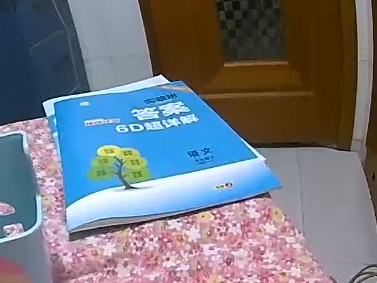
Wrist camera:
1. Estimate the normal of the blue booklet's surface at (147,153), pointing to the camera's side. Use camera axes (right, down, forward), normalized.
[0.02, -0.90, -0.44]
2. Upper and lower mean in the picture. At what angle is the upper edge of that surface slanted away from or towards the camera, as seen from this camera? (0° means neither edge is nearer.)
62 degrees away.
